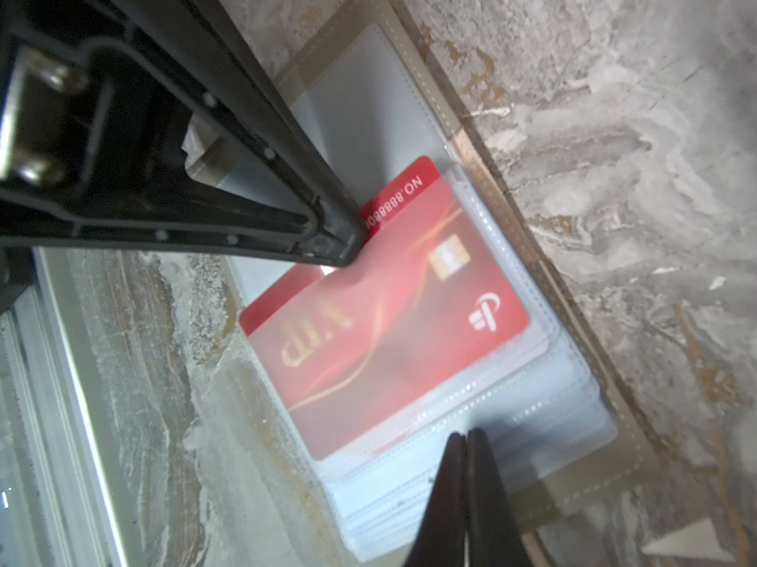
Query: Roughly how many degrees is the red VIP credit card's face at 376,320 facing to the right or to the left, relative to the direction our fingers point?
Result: left by 18 deg
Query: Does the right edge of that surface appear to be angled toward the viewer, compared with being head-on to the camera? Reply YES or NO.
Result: YES
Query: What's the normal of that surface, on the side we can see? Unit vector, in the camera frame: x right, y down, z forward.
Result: x=-0.50, y=0.05, z=-0.86
